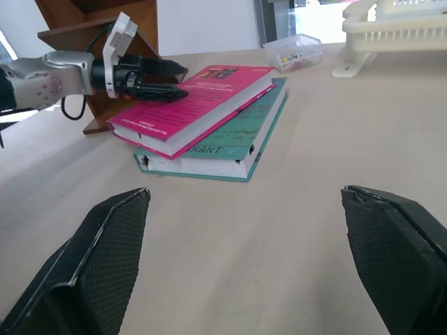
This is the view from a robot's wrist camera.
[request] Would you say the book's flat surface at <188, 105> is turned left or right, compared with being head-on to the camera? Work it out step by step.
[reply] Normal (right, down, forward): [-0.19, -0.78, -0.60]
Result: Left
